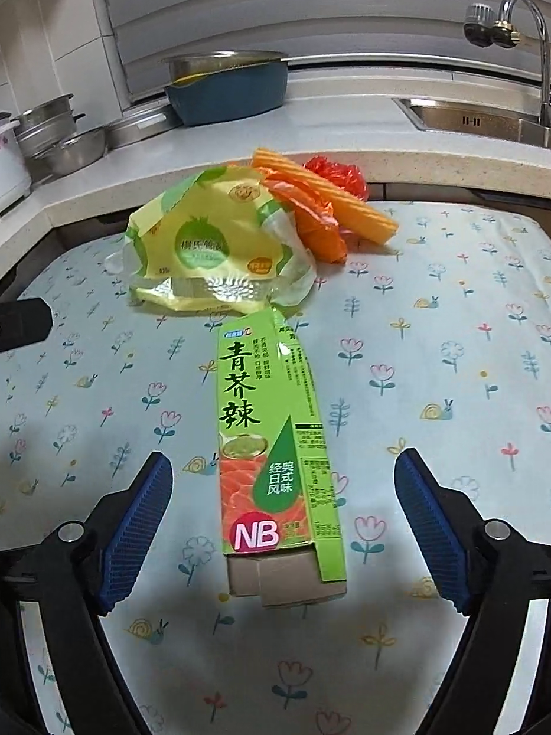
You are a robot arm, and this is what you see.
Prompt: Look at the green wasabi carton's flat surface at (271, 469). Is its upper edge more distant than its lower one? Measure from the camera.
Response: yep

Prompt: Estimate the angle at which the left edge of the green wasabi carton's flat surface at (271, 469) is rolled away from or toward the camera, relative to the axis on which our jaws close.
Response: 4° away

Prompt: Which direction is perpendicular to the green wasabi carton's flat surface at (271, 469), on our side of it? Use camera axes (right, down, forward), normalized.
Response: [-0.08, -0.68, -0.73]

